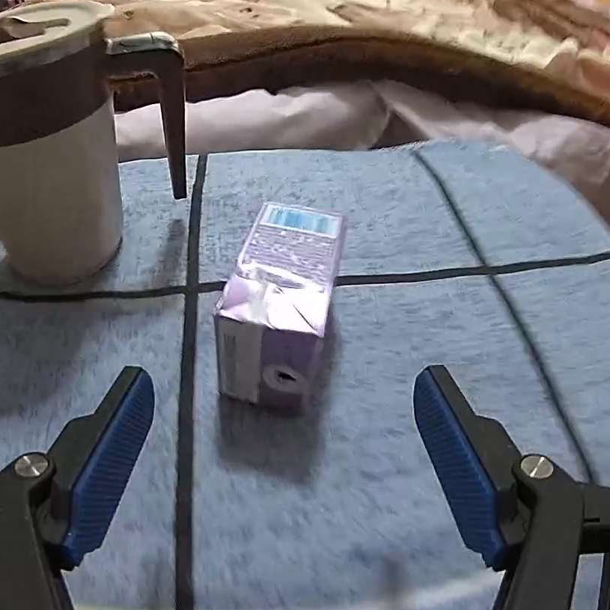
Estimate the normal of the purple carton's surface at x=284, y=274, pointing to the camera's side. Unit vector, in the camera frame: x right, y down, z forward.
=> (0.12, -0.67, -0.73)
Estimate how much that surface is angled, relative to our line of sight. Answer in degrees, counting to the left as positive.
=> -7
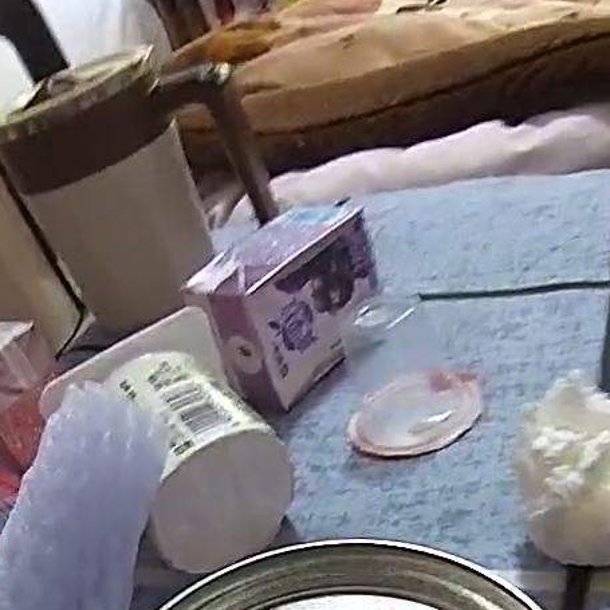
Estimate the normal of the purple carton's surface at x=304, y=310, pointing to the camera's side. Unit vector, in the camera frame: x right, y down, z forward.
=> (0.73, 0.09, -0.68)
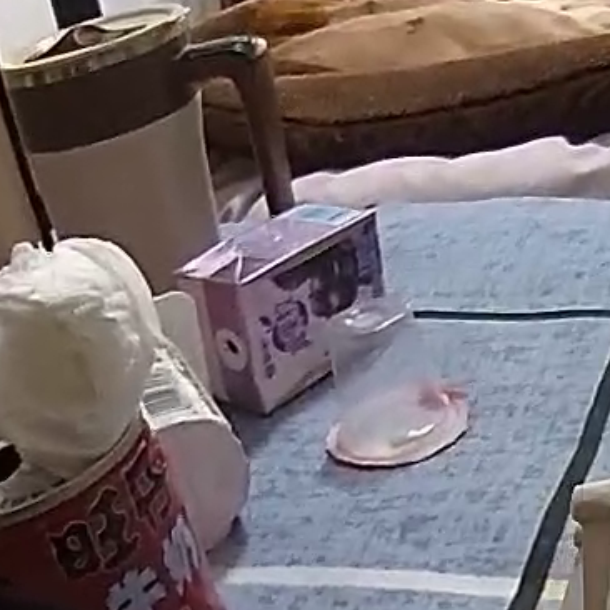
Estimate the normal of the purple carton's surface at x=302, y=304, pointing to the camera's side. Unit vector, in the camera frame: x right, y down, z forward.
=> (0.71, 0.16, -0.68)
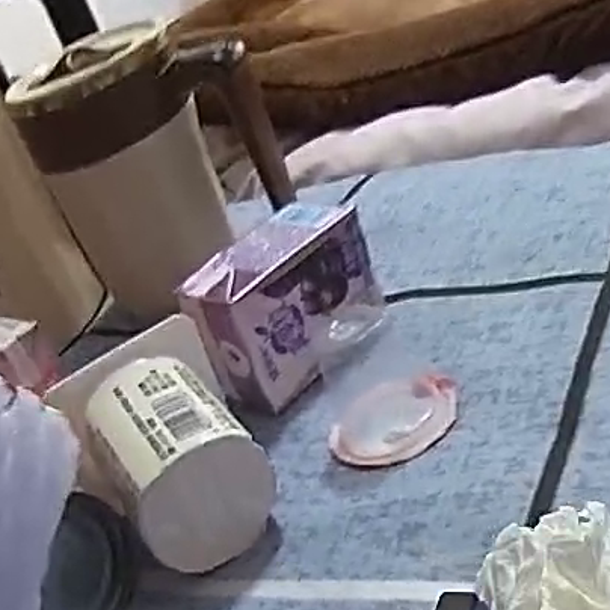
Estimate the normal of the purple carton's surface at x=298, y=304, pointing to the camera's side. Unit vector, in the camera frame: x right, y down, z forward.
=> (0.68, 0.14, -0.72)
